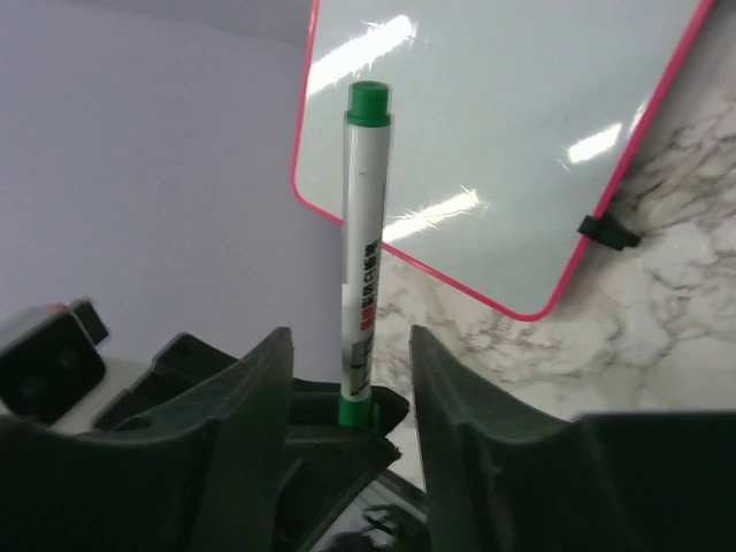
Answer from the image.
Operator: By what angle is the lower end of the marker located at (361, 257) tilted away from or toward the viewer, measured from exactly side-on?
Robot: 39° away from the viewer
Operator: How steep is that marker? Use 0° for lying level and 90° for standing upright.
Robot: 11°
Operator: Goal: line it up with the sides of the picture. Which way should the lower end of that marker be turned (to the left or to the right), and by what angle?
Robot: Turn it 2° to the right
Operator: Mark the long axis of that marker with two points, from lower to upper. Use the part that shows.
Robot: (354, 427) and (367, 81)
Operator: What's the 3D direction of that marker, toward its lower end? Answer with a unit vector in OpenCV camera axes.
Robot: (-0.04, 0.81, 0.58)
